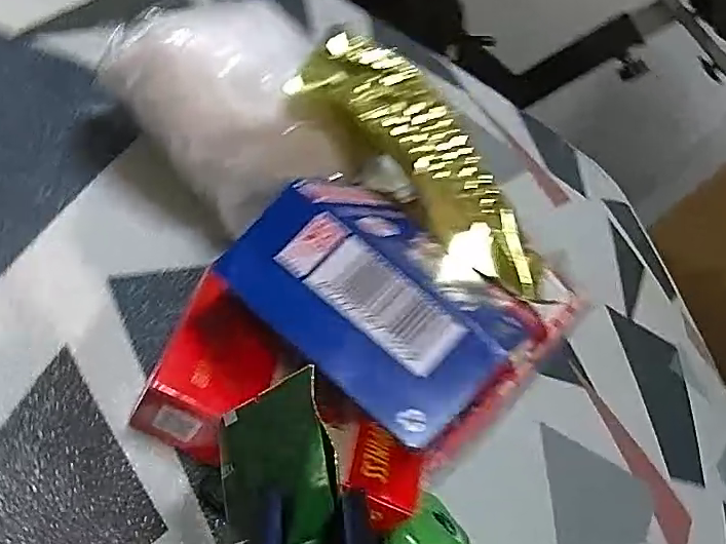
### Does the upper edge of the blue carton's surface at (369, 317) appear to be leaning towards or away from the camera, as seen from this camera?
Away.

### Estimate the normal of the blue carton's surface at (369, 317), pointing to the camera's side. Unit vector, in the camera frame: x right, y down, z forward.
[0.02, -0.42, -0.91]

